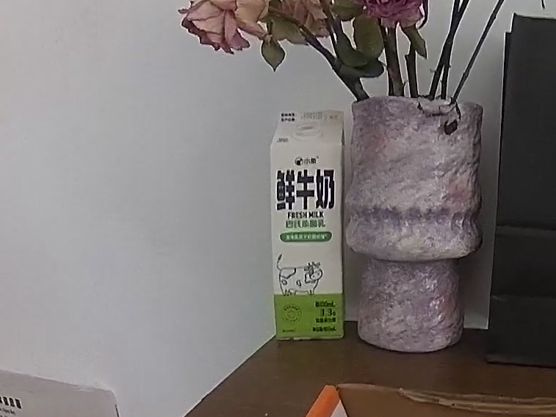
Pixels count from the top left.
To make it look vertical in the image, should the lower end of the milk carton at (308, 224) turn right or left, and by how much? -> 0°
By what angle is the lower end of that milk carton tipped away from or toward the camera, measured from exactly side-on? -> 7° away from the camera
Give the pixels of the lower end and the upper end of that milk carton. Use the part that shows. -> (310, 338) and (311, 111)
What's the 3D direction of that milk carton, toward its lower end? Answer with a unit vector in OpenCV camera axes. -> (0.02, 1.00, 0.08)
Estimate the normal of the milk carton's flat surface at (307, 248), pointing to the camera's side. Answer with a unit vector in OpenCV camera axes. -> (-0.18, 0.09, -0.98)
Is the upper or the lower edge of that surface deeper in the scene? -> the lower edge
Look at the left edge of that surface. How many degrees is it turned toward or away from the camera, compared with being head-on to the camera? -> 7° away from the camera
